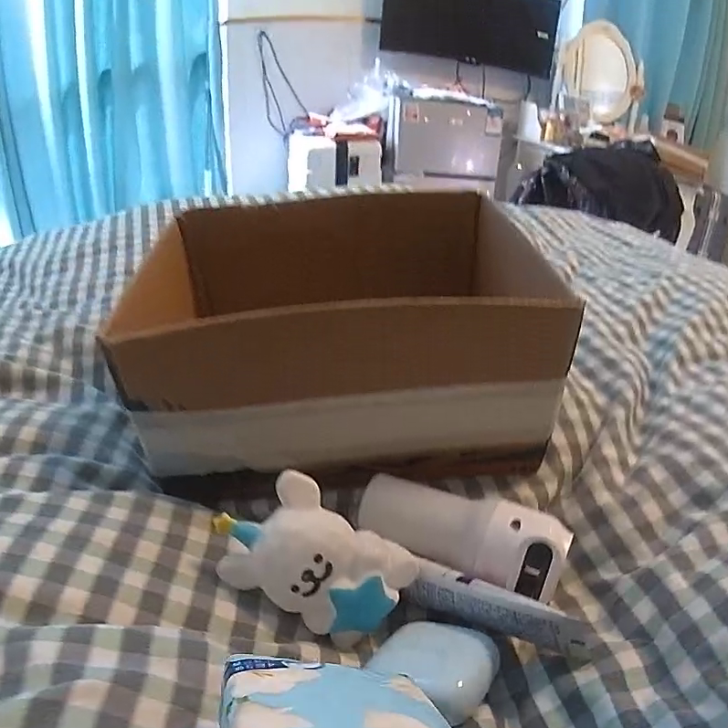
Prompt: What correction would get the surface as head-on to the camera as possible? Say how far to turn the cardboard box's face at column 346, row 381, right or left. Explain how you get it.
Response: Normal (right, down, forward): x=0.12, y=0.50, z=-0.86
Result: Turn it left by 7°.

